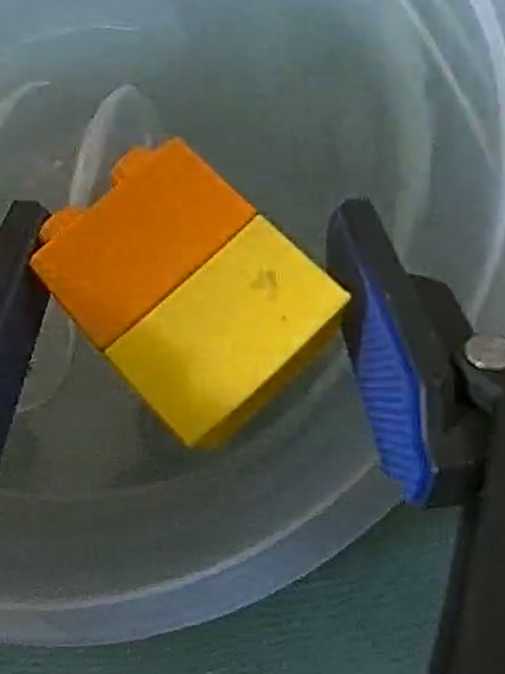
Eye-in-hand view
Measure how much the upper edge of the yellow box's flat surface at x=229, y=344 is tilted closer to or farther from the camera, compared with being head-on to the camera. 8° farther from the camera.
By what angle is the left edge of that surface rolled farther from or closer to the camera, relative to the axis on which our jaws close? 5° farther from the camera.
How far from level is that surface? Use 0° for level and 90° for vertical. 9°.
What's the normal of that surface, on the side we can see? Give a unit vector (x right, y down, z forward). [0.00, -0.15, -0.99]
